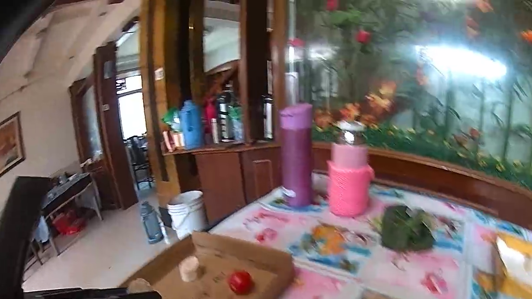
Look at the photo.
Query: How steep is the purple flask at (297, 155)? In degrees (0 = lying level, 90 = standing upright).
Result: 90 deg
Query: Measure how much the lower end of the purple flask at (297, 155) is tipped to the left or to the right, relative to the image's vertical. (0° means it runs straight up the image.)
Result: Right by 1 deg
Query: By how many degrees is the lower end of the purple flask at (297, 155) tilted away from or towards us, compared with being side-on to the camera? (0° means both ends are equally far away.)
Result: Away by 12 deg
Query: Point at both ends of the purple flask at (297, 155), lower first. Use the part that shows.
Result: (298, 207) and (296, 103)
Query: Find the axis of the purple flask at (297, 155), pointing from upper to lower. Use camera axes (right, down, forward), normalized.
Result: (0.08, 0.98, 0.17)
